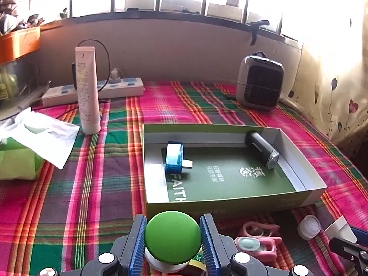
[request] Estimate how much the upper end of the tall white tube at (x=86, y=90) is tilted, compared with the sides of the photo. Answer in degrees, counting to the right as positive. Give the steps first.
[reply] Ends: upper (x=85, y=45); lower (x=90, y=134)
Result: -3
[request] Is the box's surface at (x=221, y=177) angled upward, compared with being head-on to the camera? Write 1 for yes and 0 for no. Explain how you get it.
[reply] Normal (right, down, forward): (0.12, -0.83, -0.55)
Result: 1
